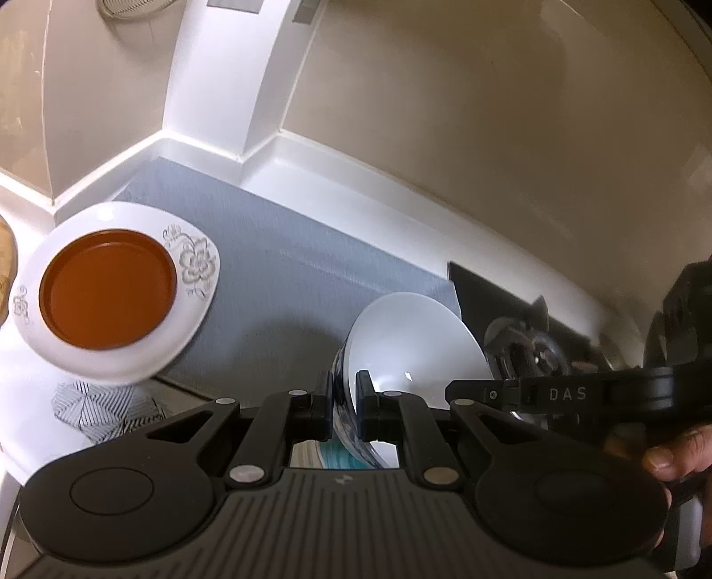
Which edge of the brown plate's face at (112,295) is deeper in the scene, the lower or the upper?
Upper.

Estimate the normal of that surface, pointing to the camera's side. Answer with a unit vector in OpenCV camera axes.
(0.39, -0.62, -0.68)

